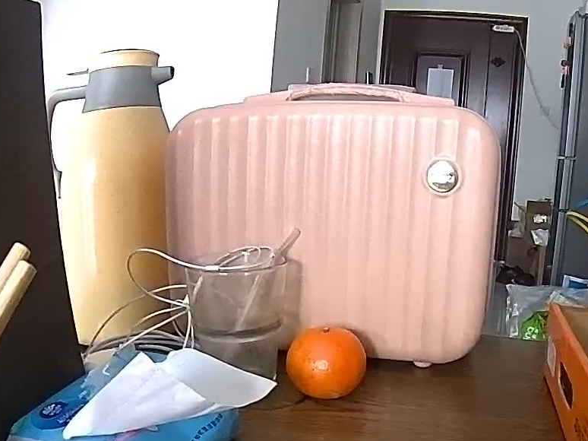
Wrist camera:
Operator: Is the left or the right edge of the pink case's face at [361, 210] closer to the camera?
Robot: The right edge
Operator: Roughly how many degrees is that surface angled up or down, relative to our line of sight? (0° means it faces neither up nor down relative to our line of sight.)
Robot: Down by 7 deg
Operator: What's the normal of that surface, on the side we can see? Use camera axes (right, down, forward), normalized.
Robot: [-0.28, 0.14, -0.95]
